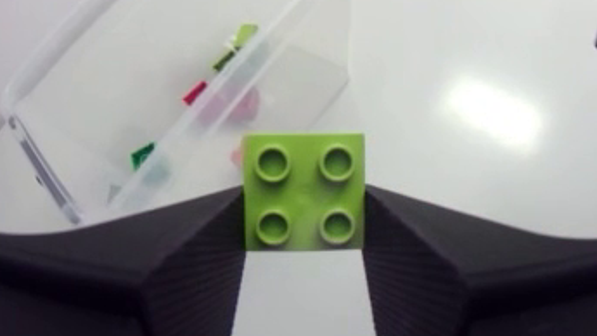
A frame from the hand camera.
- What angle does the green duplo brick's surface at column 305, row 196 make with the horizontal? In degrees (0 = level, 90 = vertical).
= 29 deg
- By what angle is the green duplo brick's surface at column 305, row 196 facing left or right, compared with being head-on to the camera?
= 1 deg right
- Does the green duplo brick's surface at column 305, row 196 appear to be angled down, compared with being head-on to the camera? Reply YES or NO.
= YES
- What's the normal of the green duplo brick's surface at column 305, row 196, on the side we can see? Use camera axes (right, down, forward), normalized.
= [-0.01, 0.08, -1.00]
